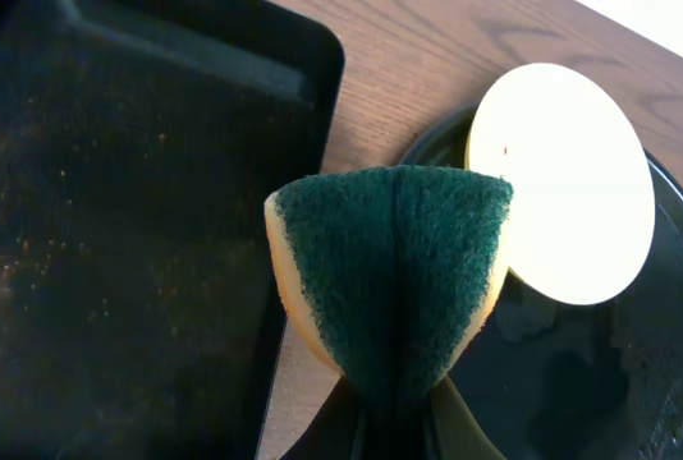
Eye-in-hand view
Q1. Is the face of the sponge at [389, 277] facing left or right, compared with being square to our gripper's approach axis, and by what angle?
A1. 0°

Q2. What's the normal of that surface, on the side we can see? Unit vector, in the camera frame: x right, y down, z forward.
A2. (-0.12, -0.24, -0.96)

